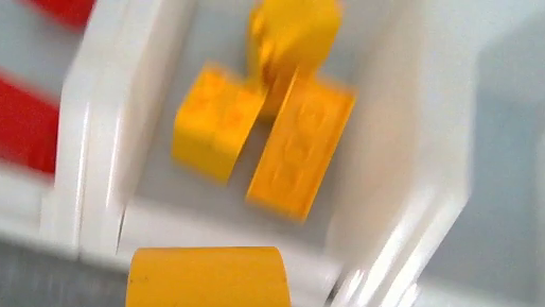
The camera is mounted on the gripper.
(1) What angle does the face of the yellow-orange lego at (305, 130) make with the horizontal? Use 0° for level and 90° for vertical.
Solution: 10°
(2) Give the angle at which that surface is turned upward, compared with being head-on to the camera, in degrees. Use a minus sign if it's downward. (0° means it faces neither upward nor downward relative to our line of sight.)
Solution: 26
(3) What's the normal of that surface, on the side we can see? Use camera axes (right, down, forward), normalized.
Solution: x=0.12, y=-0.38, z=-0.92
